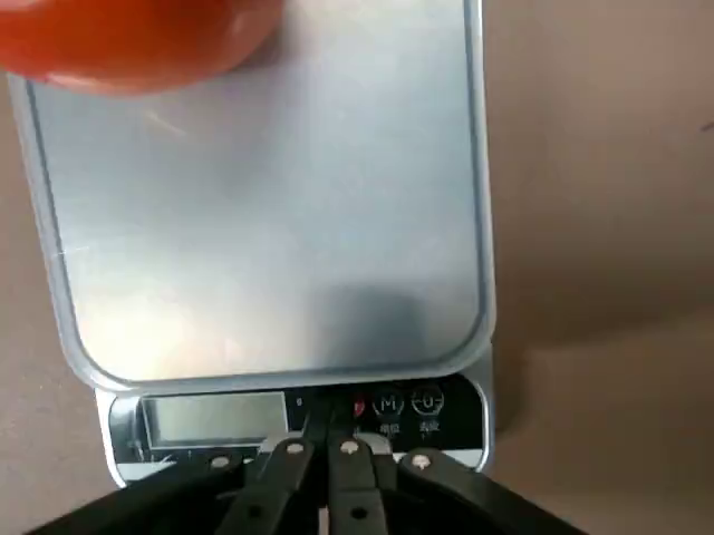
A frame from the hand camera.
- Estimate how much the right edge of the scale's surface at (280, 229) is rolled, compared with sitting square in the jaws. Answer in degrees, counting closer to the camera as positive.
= 1
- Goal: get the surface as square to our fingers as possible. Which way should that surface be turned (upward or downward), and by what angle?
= turn it up by 1 deg
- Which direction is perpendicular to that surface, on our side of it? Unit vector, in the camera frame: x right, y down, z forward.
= [-0.03, 0.13, -0.99]
